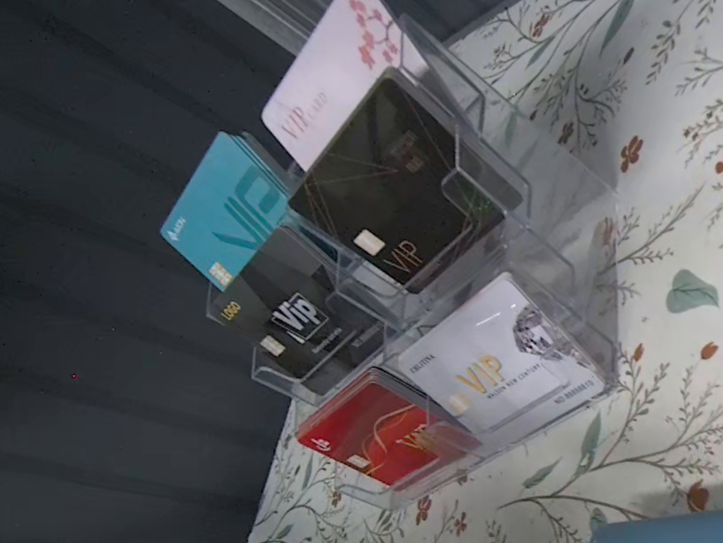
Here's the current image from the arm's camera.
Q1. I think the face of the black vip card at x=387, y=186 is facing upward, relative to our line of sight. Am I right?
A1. no

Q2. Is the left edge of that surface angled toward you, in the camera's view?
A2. no

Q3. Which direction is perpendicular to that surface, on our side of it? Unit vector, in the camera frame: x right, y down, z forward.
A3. [-0.40, 0.67, -0.62]

